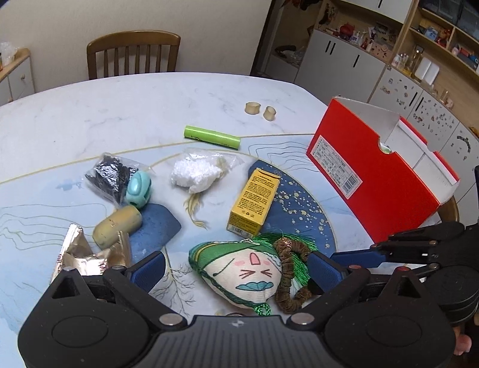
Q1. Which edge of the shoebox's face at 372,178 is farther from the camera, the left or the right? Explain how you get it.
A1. Normal (right, down, forward): (-0.88, 0.15, -0.45)
Result: The left edge

